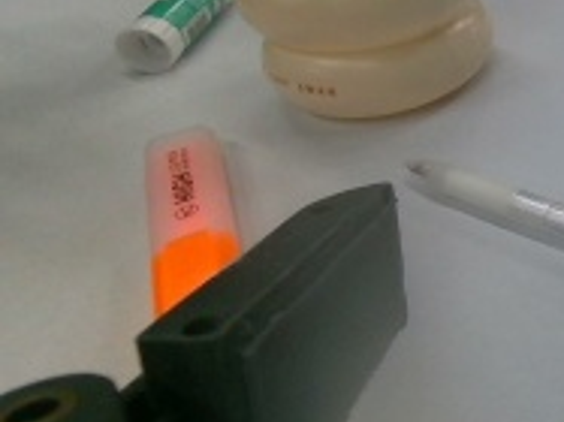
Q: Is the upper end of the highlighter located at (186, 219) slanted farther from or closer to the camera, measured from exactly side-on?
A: Farther.
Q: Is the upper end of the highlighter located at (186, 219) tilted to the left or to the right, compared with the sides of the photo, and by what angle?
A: 2 deg right.
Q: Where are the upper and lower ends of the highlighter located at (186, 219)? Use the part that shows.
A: (189, 127) and (184, 313)
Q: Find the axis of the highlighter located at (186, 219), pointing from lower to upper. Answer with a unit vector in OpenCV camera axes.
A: [-0.09, -0.54, 0.83]
